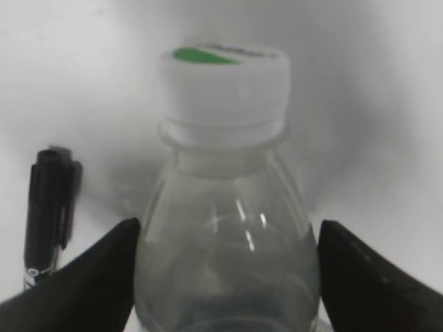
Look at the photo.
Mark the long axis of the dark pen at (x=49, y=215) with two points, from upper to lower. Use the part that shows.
(x=62, y=148) and (x=36, y=288)
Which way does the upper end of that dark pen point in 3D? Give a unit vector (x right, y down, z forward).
[0.33, -0.85, -0.41]
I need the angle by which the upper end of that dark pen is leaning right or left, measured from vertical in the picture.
Right by 10°
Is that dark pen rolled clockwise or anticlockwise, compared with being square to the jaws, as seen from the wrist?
Clockwise
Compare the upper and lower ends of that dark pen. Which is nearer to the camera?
Upper
